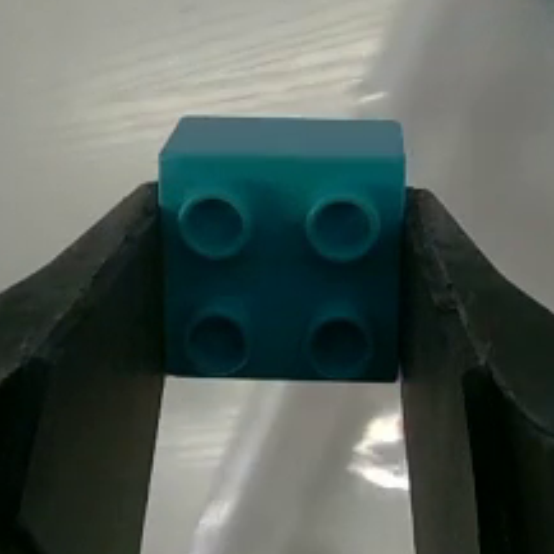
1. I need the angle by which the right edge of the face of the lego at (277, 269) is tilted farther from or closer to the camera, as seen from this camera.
4° closer
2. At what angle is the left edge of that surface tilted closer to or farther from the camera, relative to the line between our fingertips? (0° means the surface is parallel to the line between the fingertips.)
1° farther
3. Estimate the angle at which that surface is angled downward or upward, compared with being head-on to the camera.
22° down
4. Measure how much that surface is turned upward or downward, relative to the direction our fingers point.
38° up
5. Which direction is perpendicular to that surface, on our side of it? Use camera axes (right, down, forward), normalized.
(-0.07, 0.38, -0.92)
